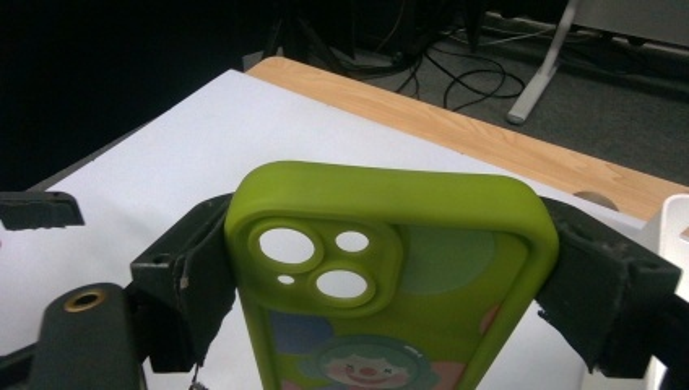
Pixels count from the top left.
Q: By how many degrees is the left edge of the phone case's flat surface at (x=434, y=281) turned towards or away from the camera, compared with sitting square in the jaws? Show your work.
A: Normal (right, down, forward): (-0.05, 0.58, -0.81)
Line between the fingertips: (1.00, 0.01, 0.01)
Result: 3° away from the camera.
